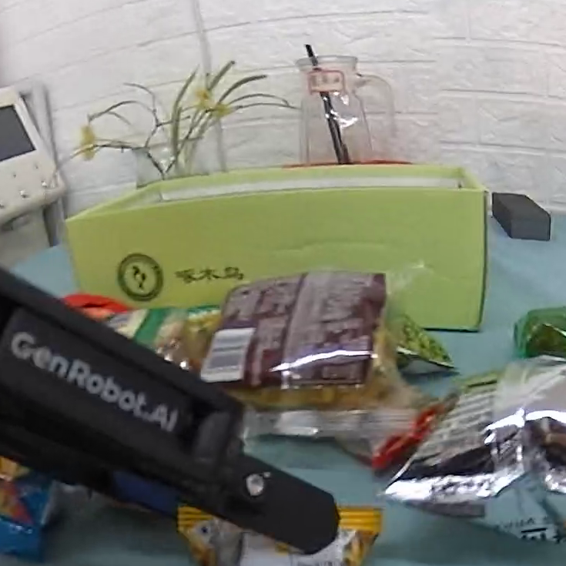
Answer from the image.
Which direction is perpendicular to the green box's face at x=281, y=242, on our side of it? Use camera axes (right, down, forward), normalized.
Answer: x=-0.22, y=0.31, z=-0.93
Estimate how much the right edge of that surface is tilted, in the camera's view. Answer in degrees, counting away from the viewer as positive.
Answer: -13
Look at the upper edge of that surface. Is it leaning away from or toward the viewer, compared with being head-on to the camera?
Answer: Toward the viewer.
